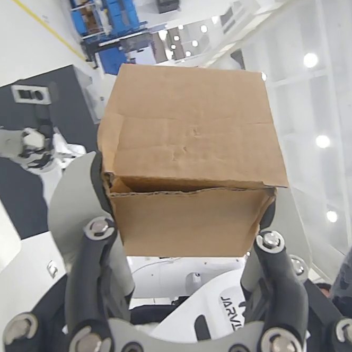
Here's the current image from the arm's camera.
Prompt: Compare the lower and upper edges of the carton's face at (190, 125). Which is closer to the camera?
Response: The lower edge

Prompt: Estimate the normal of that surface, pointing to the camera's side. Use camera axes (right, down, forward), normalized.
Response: x=0.02, y=-0.56, z=-0.83

